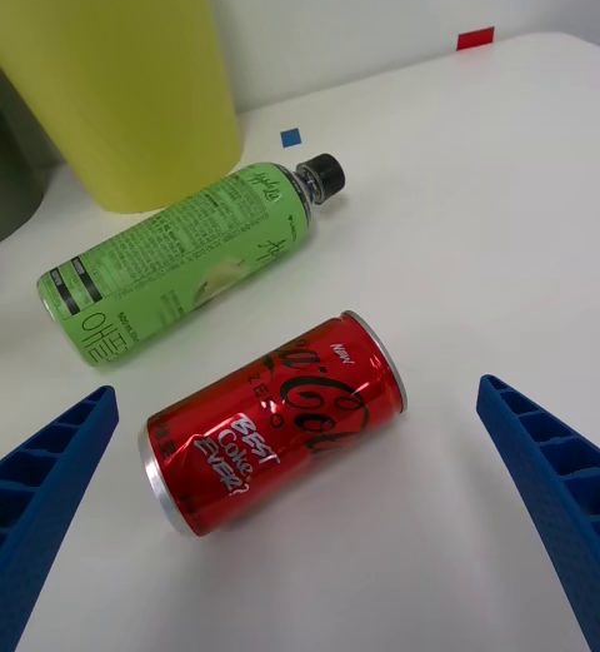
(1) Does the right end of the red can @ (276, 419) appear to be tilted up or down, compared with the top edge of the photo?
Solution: up
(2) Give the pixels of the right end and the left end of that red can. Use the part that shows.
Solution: (385, 350) and (156, 495)
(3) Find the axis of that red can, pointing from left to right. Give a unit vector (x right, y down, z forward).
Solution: (0.85, -0.50, 0.16)
